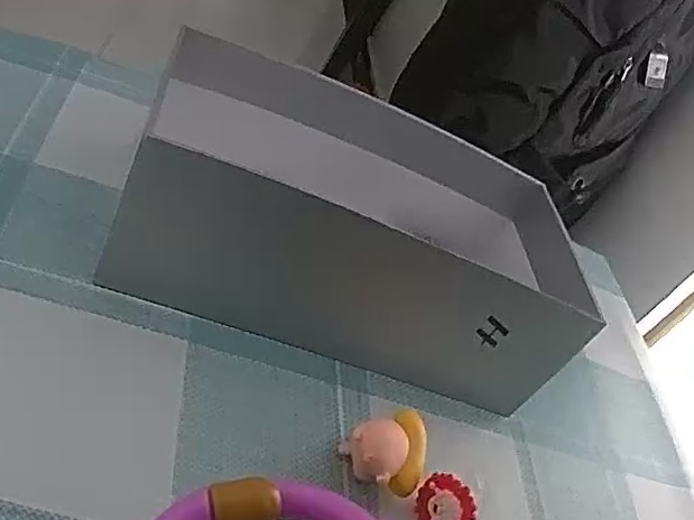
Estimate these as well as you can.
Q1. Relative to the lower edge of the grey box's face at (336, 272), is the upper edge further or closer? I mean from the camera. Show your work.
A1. Normal (right, down, forward): [0.06, 0.64, -0.77]
Result: Closer.

